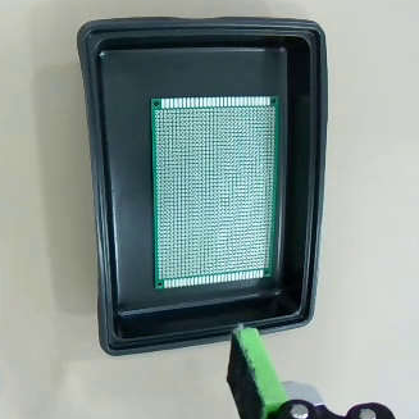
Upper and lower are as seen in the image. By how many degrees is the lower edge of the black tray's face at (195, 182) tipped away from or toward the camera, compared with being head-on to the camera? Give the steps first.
Normal (right, down, forward): [0.30, 0.29, -0.91]
Result: away by 14 deg

